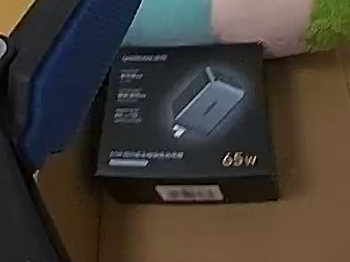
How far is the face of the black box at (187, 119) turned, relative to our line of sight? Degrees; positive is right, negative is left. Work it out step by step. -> Normal (right, down, forward): x=-0.21, y=-0.47, z=-0.86
Result: -13
